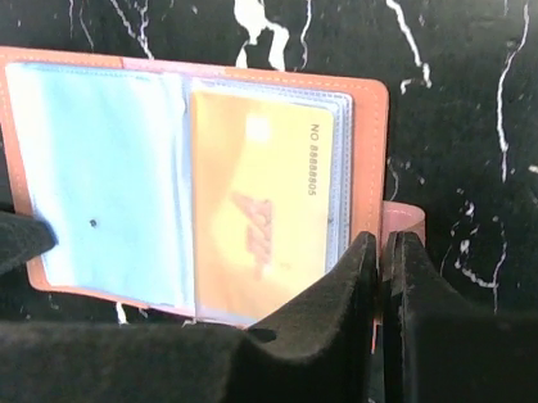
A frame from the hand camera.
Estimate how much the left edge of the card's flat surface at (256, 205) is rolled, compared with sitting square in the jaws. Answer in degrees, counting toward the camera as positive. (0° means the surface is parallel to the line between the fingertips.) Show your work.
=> Normal (right, down, forward): (-0.47, 0.29, -0.83)
Line between the fingertips: (0.97, 0.01, -0.24)
Result: -15
